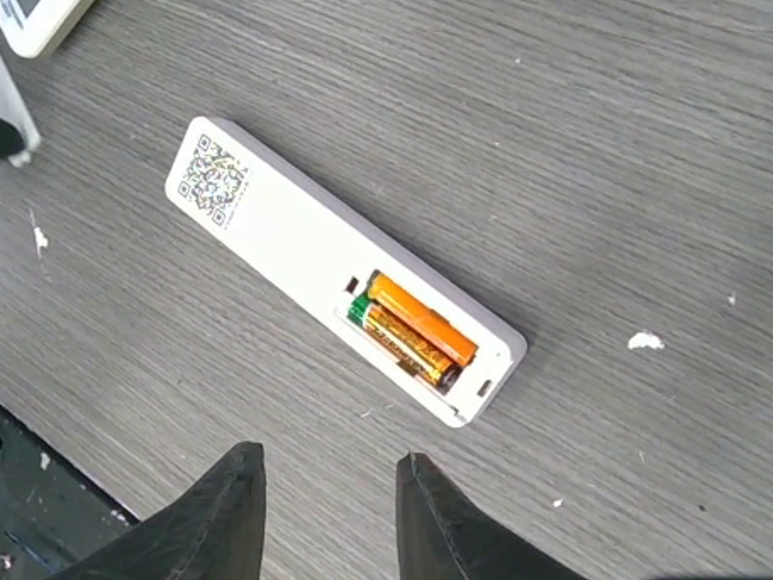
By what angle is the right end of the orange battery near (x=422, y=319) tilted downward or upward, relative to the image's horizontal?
37 degrees downward
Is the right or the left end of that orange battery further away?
the left end
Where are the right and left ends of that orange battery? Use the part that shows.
(x=474, y=359) and (x=370, y=280)
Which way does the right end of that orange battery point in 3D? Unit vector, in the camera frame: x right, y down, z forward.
(0.76, 0.56, -0.33)
